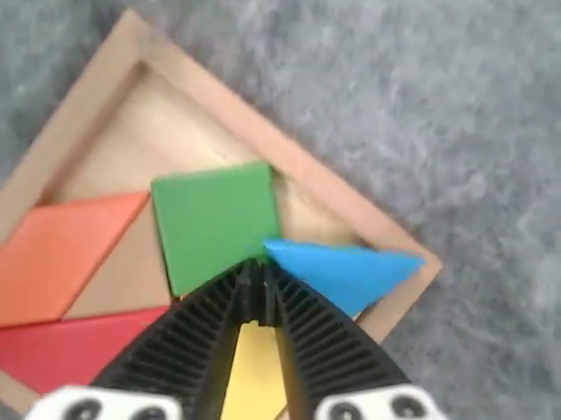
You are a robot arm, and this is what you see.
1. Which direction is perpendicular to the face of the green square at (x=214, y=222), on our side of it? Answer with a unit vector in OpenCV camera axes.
[0.03, 0.15, -0.99]
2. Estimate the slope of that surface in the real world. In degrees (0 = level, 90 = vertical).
0°
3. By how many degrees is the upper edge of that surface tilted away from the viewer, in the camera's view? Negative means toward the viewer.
-11
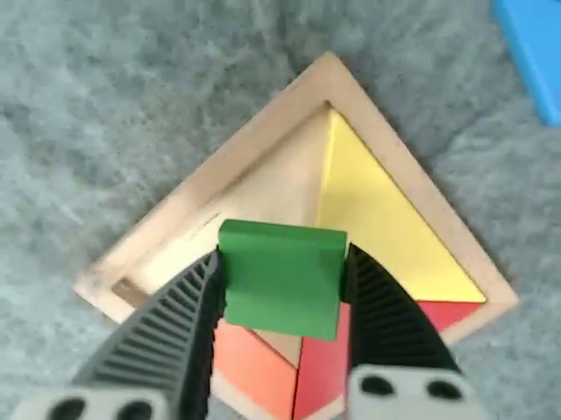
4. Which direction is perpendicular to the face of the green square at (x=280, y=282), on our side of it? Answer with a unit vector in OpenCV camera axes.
[-0.19, 0.41, -0.89]
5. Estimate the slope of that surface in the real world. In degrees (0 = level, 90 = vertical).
13°
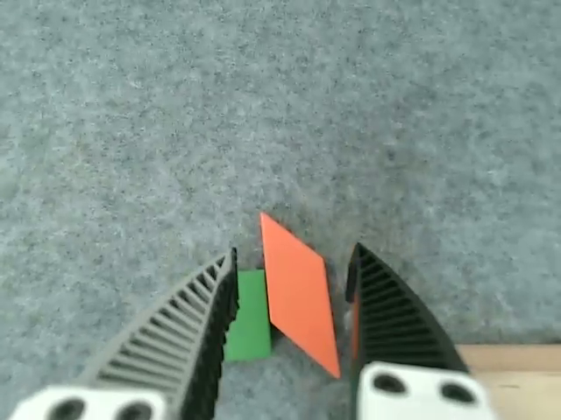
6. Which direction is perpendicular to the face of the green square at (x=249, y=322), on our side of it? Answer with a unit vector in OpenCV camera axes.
[0.02, -0.27, -0.96]
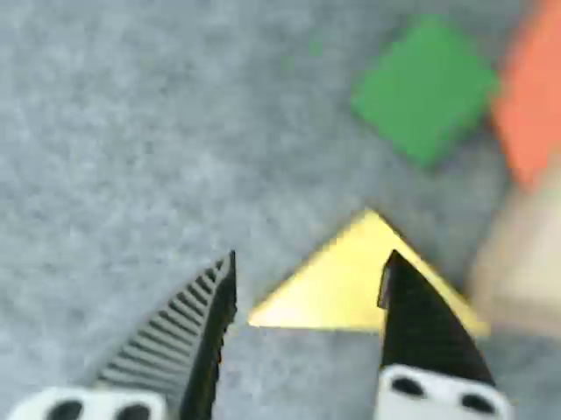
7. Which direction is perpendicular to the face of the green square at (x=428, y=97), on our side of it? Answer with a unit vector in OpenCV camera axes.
[0.07, 0.46, -0.89]
